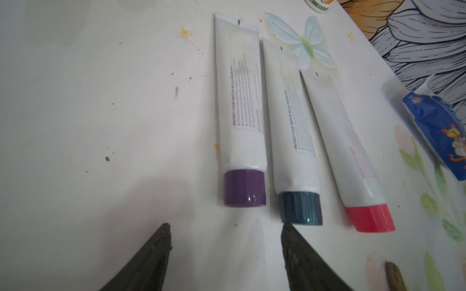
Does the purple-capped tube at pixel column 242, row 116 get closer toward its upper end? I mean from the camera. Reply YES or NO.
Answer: NO
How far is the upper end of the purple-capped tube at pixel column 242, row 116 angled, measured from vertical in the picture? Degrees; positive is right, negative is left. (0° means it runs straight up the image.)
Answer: -2
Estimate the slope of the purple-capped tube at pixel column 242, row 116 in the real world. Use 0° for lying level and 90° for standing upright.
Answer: 4°
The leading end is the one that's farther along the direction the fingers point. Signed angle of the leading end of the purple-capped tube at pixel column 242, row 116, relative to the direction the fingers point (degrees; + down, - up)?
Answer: -38
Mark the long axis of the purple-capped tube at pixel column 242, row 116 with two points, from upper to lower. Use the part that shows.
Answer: column 238, row 10 and column 245, row 207
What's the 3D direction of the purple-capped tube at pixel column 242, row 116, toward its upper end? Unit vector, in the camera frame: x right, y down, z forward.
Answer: [-0.01, -0.92, 0.40]
